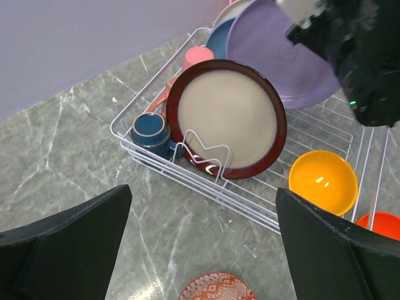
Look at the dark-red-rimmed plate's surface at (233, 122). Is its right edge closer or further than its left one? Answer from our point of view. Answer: closer
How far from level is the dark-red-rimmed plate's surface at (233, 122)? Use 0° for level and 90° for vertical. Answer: 57°
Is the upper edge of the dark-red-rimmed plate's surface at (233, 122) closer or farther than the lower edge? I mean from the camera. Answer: closer
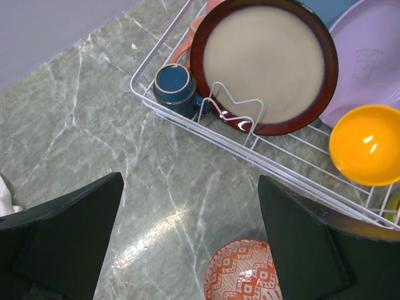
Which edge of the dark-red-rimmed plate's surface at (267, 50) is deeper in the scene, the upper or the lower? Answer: the lower edge
